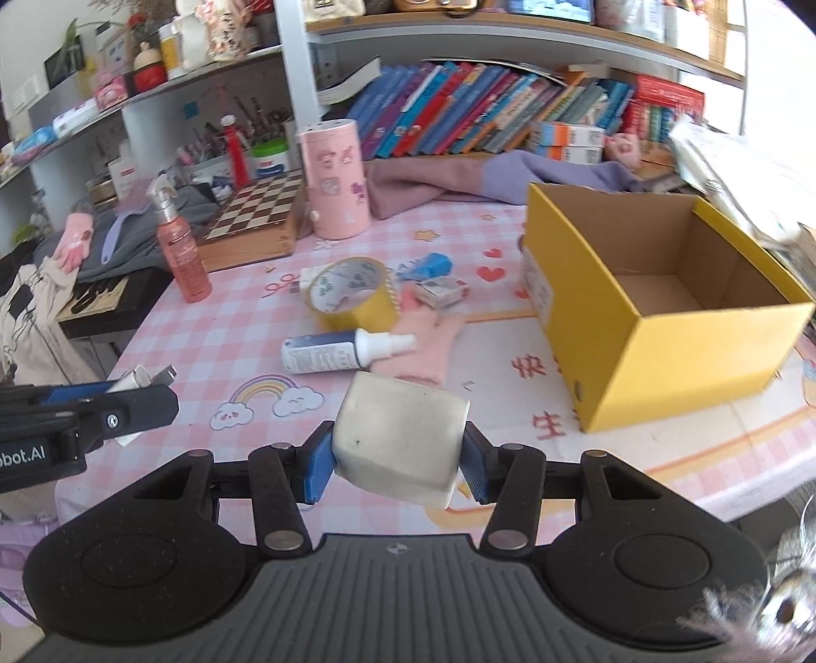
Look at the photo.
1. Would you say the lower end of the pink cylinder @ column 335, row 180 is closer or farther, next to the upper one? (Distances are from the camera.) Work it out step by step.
Ends: lower column 344, row 239; upper column 327, row 121
Axis, upper to lower (right, down, forward): (0.04, 0.76, 0.65)
Result: Farther.
